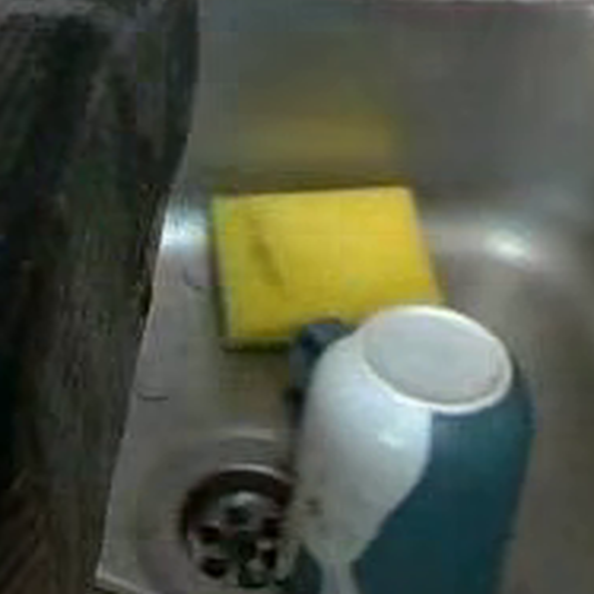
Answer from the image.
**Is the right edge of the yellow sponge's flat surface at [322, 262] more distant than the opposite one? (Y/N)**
Y

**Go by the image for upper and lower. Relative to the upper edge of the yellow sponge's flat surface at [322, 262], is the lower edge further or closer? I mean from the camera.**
closer

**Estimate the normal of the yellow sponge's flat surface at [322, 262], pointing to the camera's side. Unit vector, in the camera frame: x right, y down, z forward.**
(0.14, -0.41, -0.90)

